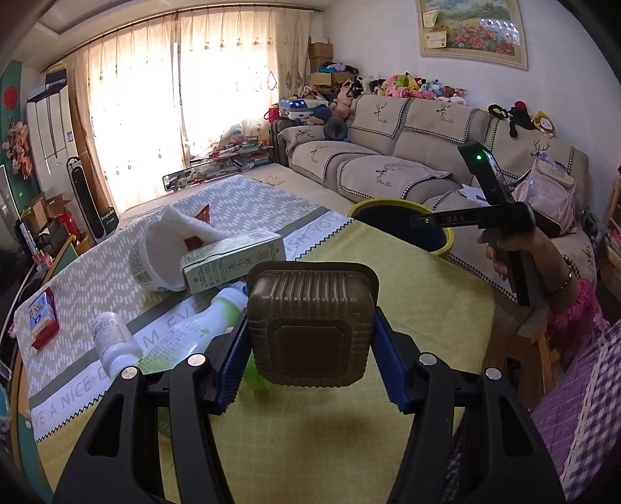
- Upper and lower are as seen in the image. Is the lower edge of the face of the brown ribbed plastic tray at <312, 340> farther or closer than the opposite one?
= farther
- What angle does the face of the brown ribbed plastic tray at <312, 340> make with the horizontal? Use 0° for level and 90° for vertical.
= 63°
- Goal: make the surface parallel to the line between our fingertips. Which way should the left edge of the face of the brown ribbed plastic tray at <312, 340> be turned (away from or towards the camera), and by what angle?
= turn it towards the camera by 6°
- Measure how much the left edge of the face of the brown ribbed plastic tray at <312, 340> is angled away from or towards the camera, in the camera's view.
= away by 5°
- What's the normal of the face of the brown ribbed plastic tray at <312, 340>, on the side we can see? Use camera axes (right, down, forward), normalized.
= [-0.08, 0.18, -0.98]
